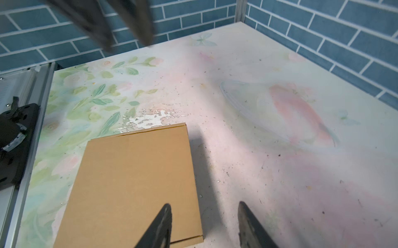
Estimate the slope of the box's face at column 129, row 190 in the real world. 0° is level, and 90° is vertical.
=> 2 degrees
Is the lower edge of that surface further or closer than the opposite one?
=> closer
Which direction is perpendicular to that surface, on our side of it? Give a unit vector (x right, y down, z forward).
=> x=-0.07, y=-0.64, z=-0.77
